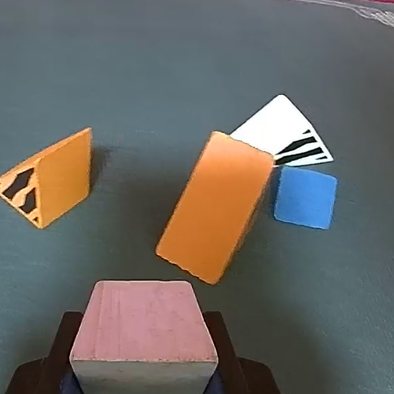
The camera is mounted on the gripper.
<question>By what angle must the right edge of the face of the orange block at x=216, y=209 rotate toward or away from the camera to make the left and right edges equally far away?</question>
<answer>turn it 10° away from the camera</answer>
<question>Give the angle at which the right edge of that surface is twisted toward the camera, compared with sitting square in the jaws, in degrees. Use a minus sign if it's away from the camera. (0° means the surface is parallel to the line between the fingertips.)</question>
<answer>19</answer>
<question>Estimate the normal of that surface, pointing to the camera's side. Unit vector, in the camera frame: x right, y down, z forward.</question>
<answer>x=-0.21, y=-0.13, z=-0.97</answer>
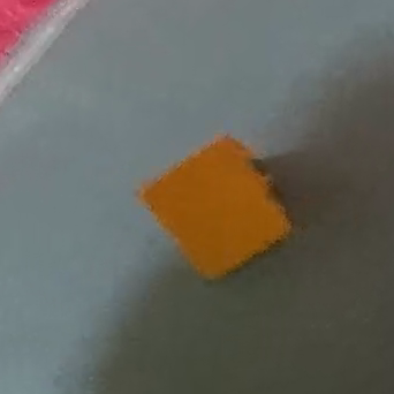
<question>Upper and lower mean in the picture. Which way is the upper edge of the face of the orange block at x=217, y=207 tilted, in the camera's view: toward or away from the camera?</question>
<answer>toward the camera</answer>
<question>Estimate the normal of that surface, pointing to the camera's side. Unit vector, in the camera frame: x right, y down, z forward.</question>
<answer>x=0.14, y=0.58, z=-0.80</answer>
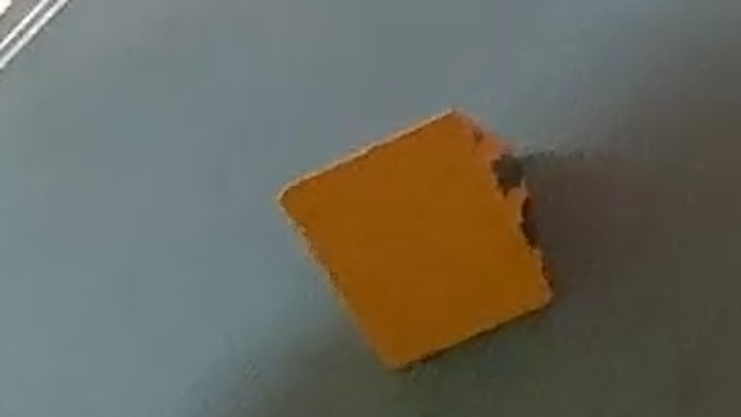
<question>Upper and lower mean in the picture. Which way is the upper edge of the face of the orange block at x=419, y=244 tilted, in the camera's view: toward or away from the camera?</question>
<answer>toward the camera</answer>
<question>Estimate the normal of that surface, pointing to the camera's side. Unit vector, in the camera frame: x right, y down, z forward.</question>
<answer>x=0.04, y=0.62, z=-0.78</answer>
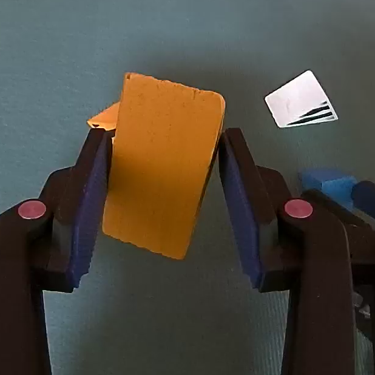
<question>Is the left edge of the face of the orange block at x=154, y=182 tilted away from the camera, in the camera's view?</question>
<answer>yep</answer>
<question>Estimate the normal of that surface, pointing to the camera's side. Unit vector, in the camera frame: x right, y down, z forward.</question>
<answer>x=-0.22, y=0.48, z=-0.85</answer>
